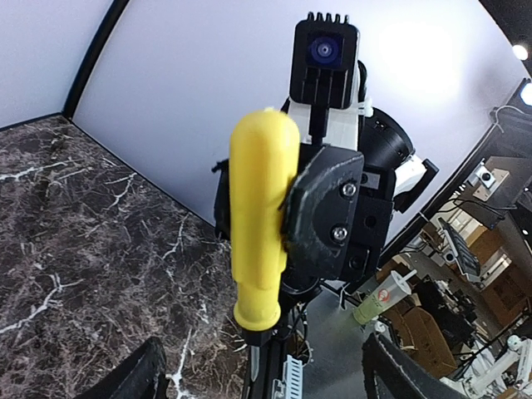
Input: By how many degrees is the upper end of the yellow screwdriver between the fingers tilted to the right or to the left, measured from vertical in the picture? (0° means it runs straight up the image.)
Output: 1 degree to the right
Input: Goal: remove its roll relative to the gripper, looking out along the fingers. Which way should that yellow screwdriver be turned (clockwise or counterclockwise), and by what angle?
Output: Turn it 2 degrees counterclockwise
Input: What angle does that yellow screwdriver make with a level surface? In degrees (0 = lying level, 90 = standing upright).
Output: 55 degrees
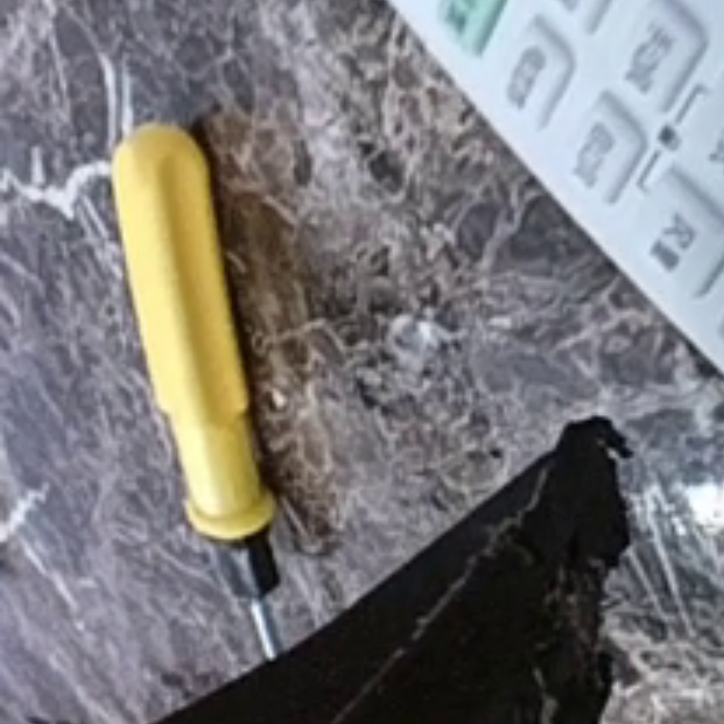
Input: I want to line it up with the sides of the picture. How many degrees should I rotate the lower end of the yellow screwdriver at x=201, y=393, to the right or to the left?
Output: Turn it 13 degrees to the left
